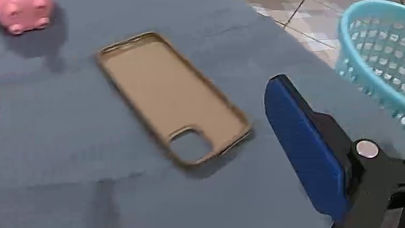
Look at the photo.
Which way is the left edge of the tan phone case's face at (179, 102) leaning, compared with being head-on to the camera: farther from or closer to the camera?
closer
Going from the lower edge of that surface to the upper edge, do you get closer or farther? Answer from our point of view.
farther
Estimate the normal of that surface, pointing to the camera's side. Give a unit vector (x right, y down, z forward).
[0.18, -0.58, -0.80]
